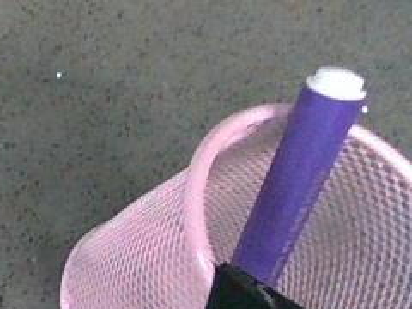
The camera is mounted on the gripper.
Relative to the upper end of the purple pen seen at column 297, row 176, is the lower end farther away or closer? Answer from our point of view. Farther away
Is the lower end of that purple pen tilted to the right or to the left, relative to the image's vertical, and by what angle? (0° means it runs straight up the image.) Left by 24°
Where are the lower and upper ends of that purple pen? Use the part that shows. column 251, row 278 and column 344, row 69
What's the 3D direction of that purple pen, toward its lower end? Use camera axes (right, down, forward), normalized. x=-0.30, y=0.88, z=0.36
